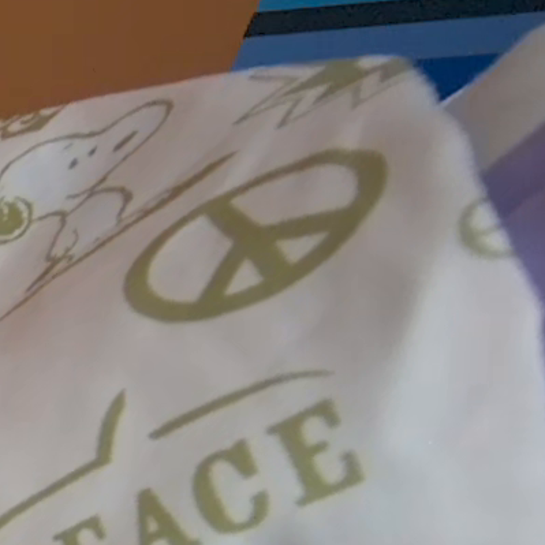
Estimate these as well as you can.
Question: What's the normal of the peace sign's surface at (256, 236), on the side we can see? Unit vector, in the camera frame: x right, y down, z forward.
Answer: (-0.30, -0.57, -0.77)

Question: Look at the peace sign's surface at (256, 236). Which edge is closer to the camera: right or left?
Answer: The right edge.

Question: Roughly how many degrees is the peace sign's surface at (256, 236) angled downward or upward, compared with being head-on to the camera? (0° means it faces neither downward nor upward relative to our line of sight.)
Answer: 38 degrees upward.

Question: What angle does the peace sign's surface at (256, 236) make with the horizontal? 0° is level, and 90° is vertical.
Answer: 45 degrees.

